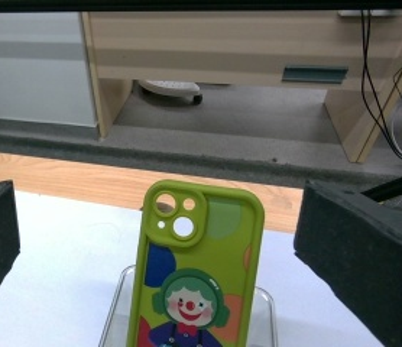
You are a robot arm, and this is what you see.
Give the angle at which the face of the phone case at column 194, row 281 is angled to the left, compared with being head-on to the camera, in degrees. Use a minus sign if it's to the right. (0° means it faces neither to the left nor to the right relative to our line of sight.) 2
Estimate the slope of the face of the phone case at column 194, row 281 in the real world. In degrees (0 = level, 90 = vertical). 50 deg
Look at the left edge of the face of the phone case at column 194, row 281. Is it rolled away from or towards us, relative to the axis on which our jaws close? away
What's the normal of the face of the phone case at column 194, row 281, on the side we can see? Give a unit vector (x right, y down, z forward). [0.00, -0.04, -1.00]
